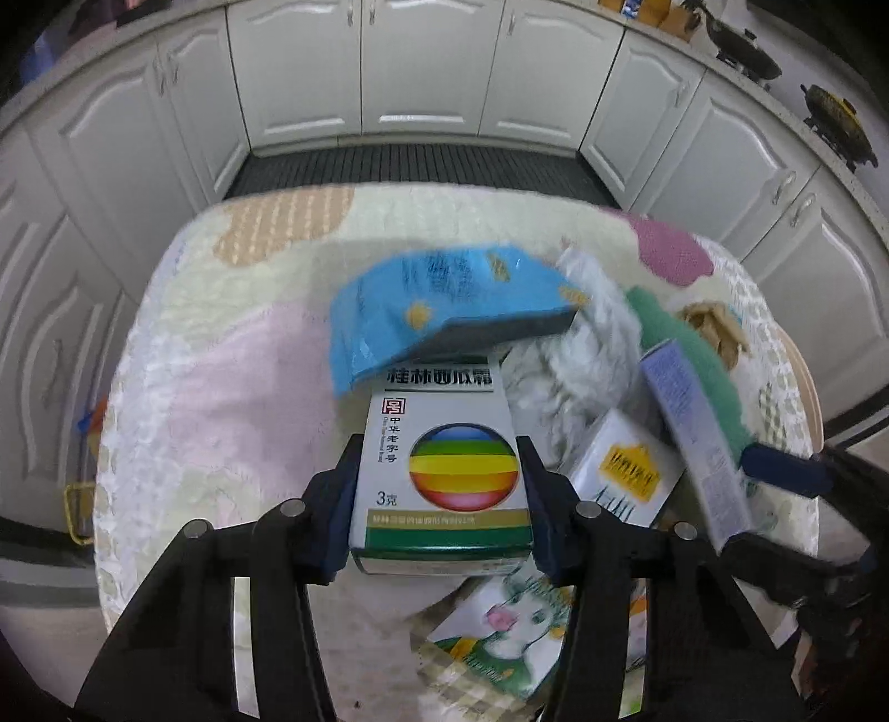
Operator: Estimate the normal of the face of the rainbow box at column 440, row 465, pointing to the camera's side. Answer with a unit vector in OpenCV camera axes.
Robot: x=0.02, y=-0.77, z=-0.64
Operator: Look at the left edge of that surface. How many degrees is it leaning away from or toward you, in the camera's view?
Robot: 1° toward
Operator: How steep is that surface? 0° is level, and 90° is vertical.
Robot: 25°
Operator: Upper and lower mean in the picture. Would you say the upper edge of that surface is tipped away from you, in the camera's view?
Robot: yep
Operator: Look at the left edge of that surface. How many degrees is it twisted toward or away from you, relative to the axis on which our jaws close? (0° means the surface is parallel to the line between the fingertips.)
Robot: 0°
